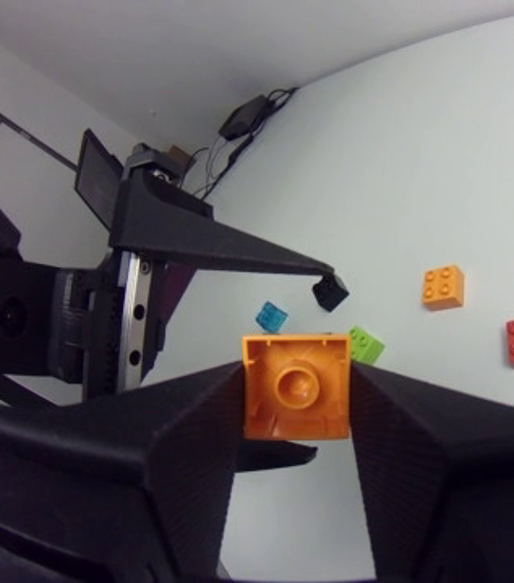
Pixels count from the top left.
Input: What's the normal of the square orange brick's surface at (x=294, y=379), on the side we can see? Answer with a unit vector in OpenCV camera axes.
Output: [-0.05, -0.08, -1.00]
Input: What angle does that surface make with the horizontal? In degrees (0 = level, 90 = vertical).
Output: 58°
